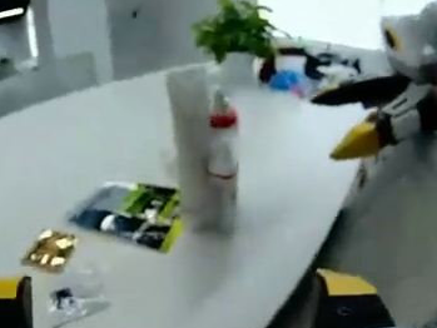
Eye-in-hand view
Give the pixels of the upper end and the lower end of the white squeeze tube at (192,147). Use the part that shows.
(188,67) and (195,228)
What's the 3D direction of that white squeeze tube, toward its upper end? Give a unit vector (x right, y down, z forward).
[0.00, -0.91, -0.41]
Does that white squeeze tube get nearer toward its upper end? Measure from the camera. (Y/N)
Y
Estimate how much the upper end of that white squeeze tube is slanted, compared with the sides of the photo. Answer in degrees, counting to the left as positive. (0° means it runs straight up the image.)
3
